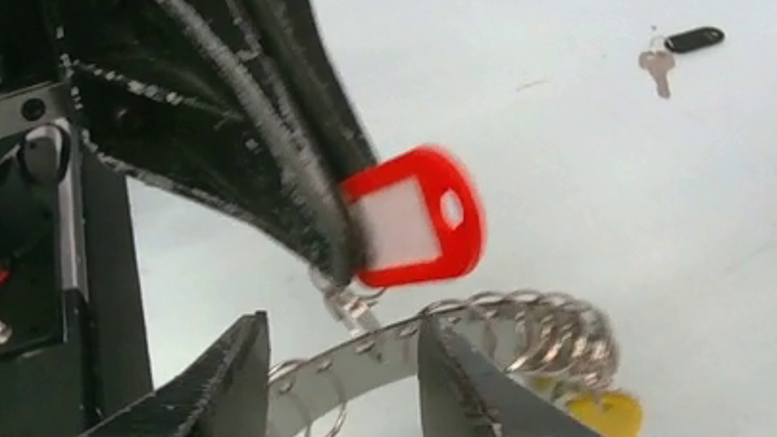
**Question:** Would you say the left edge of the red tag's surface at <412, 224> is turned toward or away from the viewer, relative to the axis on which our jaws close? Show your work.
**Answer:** Normal (right, down, forward): x=-0.81, y=0.24, z=-0.53
Line between the fingertips: x=1.00, y=-0.01, z=0.04
Result: away

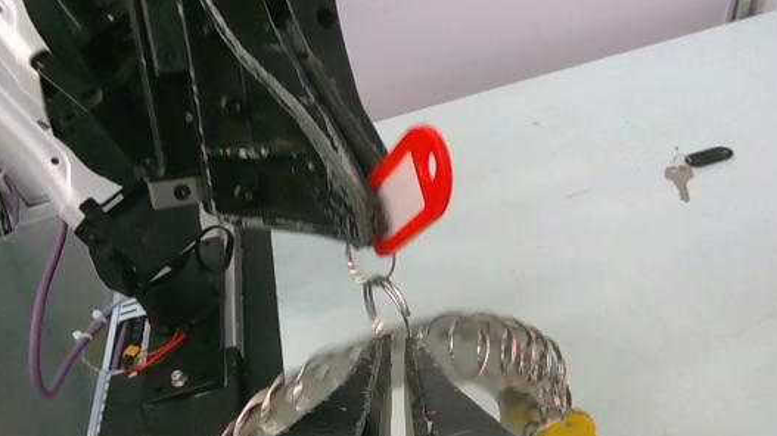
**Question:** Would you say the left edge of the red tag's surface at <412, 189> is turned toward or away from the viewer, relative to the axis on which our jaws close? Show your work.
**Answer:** Normal (right, down, forward): x=-0.89, y=0.12, z=-0.43
Line between the fingertips: x=1.00, y=-0.01, z=-0.03
Result: away

